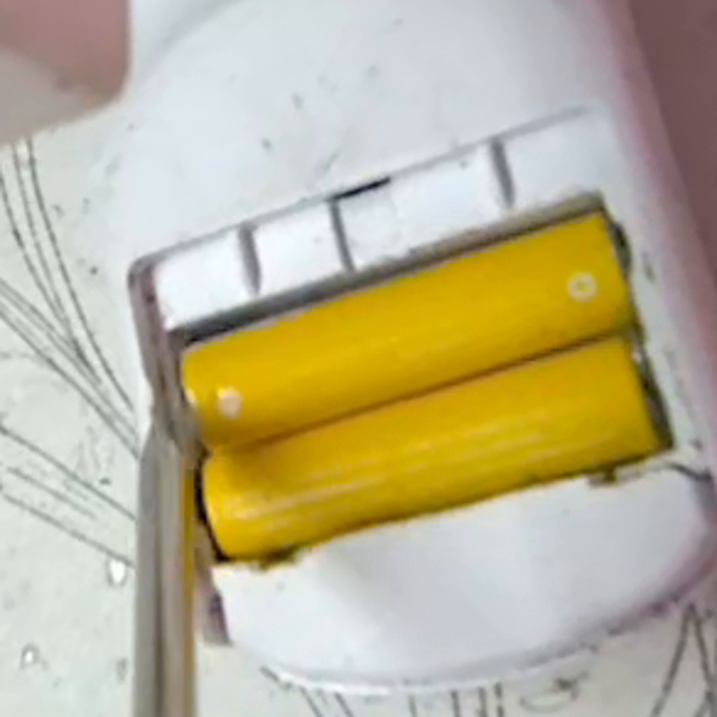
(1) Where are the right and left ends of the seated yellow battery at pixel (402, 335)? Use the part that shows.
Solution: (622, 257) and (187, 412)
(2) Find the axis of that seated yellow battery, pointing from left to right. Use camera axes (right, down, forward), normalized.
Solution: [0.92, -0.31, -0.24]
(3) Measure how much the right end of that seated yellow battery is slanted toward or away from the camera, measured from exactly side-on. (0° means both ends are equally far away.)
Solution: toward the camera by 12°
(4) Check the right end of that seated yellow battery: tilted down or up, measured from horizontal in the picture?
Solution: up
